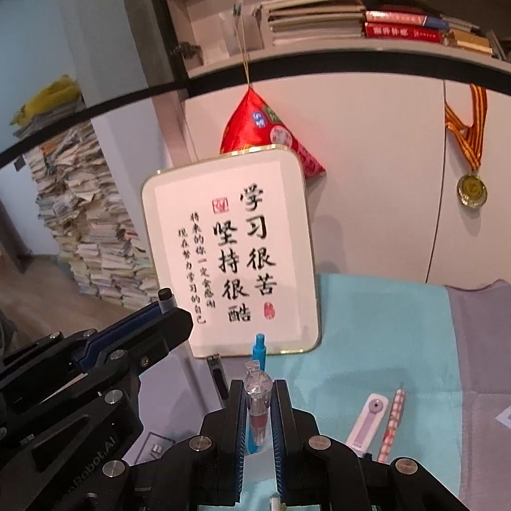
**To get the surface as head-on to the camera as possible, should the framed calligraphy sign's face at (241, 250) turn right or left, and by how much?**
Turn it right by 12 degrees

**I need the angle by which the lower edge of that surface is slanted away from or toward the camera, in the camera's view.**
Away by 8 degrees

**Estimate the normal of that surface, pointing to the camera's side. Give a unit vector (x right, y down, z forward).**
x=-0.16, y=0.16, z=-0.97

